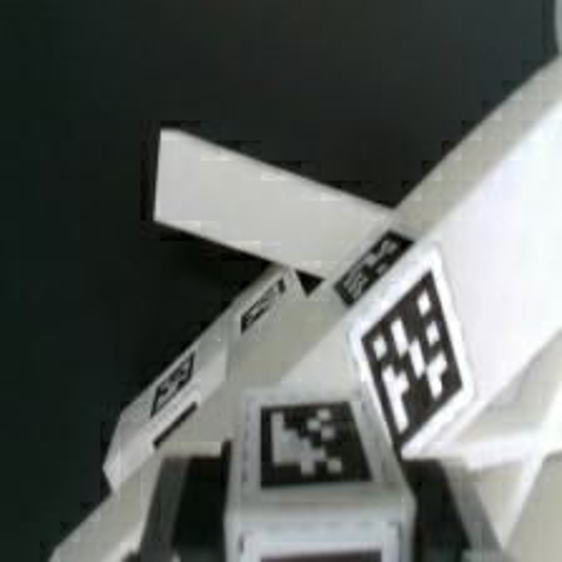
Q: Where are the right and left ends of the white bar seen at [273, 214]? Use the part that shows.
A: [386, 244] and [156, 182]
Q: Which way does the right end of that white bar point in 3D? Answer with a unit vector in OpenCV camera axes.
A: [0.99, 0.14, 0.04]
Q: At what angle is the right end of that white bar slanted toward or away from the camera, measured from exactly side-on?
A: 0°
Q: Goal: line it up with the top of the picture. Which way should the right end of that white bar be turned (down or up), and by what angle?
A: Turn it up by 15°
